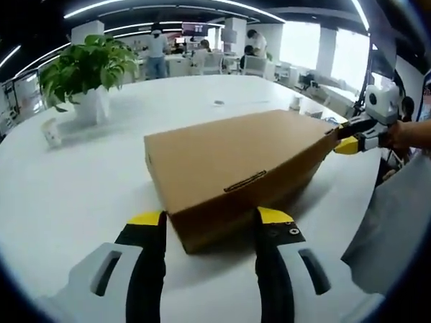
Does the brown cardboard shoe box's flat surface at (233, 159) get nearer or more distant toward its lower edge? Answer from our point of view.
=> nearer
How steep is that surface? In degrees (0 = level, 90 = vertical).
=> 10 deg
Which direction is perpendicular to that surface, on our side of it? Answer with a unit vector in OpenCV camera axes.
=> [-0.03, -0.83, -0.56]
